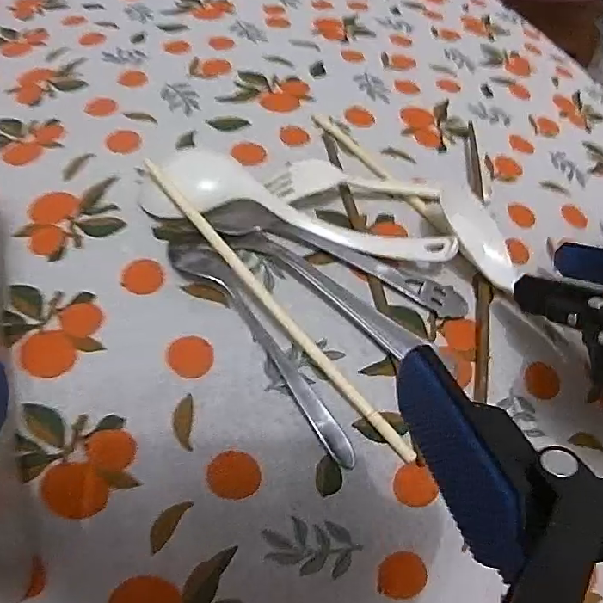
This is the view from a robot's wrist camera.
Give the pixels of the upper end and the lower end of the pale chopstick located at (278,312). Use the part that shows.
(144,160) and (412,462)
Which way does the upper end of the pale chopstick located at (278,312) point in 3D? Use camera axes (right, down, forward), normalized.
x=-0.66, y=-0.73, z=0.17
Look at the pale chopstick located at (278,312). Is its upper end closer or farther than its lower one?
farther
